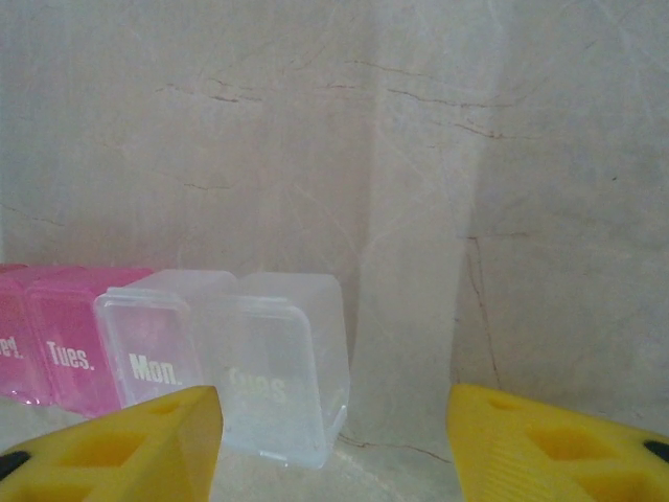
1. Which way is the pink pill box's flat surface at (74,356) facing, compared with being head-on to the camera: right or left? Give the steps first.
Normal (right, down, forward): (-0.37, 0.19, -0.91)
Result: Left
